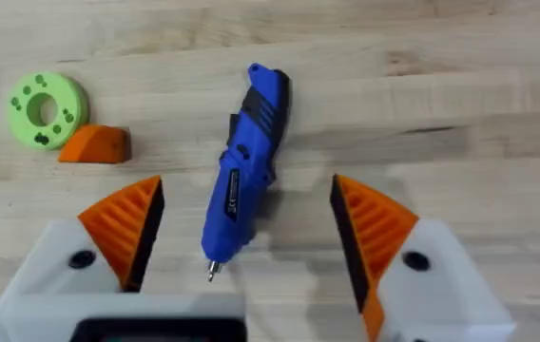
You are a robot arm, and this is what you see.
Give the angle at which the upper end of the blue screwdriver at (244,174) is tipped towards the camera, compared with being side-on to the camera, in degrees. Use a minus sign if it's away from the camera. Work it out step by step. Ends: upper (276,69); lower (212,281)
Axis, lower to upper (right, down, forward): [0.29, -0.96, 0.03]
Result: 0
